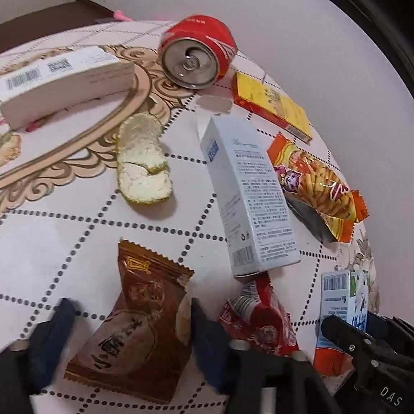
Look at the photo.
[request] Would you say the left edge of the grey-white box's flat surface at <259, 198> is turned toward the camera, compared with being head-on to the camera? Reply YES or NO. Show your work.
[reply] Normal (right, down, forward): (0.33, -0.37, -0.87)
Result: YES
